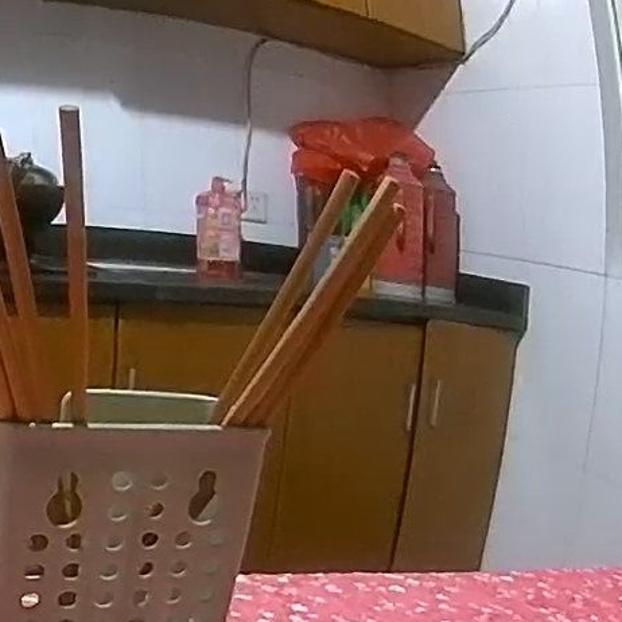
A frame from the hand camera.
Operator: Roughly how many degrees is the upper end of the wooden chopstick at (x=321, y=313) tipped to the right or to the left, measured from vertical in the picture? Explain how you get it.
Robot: Ends: upper (x=401, y=189); lower (x=234, y=434)
Result: 34 deg to the right
